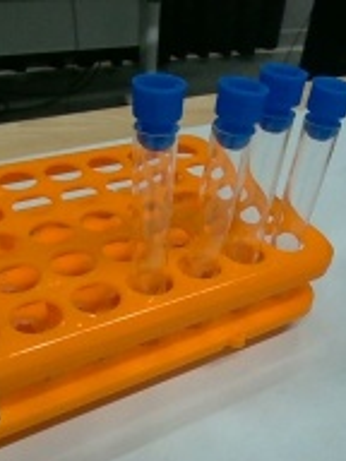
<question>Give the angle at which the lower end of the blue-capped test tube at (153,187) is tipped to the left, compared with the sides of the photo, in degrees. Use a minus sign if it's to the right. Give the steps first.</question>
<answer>Ends: lower (148,294); upper (159,72)
Result: 3</answer>
